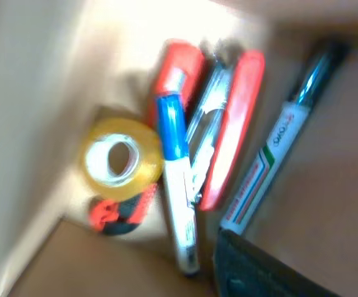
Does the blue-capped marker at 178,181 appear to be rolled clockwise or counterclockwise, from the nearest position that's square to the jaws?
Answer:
Counterclockwise
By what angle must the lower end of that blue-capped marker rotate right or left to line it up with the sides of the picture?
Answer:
Turn it left by 6 degrees
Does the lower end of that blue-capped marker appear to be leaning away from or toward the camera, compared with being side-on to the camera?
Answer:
Away from the camera
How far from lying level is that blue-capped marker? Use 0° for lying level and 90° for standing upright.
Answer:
6 degrees
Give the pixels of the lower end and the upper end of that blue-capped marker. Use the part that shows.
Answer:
188,275 and 168,94
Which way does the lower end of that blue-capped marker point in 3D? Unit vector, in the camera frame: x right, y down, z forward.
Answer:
x=0.10, y=0.93, z=0.35
